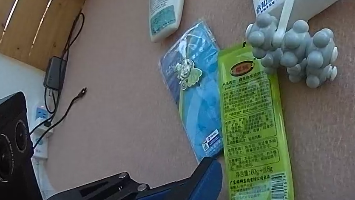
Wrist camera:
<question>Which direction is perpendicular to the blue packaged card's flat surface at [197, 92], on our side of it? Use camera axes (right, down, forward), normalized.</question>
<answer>[-0.70, -0.20, -0.69]</answer>
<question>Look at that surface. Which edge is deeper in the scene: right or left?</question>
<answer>The left edge.</answer>
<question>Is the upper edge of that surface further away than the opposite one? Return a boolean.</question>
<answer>True</answer>
